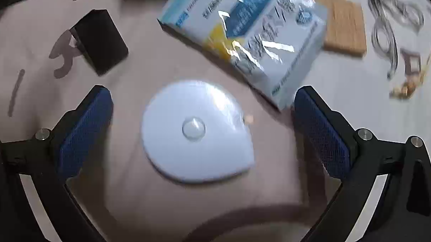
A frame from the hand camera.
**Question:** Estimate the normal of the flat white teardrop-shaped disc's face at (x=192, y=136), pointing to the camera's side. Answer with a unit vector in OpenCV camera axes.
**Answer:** x=-0.06, y=0.00, z=-1.00

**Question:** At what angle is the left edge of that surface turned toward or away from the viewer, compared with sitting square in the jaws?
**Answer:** 6 degrees away

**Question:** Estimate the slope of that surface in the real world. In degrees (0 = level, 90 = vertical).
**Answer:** 7 degrees

